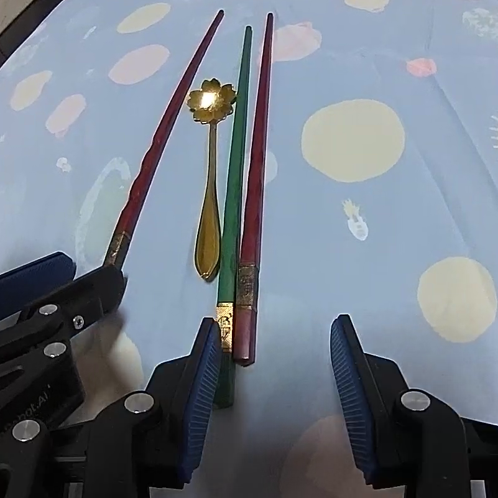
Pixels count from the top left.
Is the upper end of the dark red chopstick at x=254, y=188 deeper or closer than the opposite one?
Deeper.

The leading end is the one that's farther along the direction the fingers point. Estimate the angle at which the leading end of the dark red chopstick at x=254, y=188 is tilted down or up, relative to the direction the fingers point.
Up by 46°.

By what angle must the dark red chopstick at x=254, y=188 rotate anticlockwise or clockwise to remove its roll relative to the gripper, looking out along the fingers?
Turn it anticlockwise by 3°.

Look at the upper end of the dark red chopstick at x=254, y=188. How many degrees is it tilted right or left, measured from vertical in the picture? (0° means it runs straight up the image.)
Right by 5°.

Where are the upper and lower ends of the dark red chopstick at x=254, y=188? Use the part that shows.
x=270, y=13 and x=242, y=365

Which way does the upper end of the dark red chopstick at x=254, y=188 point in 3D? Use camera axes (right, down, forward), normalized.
[0.07, -0.89, 0.45]

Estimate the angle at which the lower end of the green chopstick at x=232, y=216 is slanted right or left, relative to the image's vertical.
Left by 4°.

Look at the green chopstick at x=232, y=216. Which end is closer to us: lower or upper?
Lower.

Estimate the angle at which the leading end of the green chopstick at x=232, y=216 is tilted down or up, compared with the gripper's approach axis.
Up by 45°.

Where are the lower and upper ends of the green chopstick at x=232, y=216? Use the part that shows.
x=223, y=408 and x=249, y=26

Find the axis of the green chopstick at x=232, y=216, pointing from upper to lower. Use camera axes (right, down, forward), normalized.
[-0.03, 0.89, -0.46]

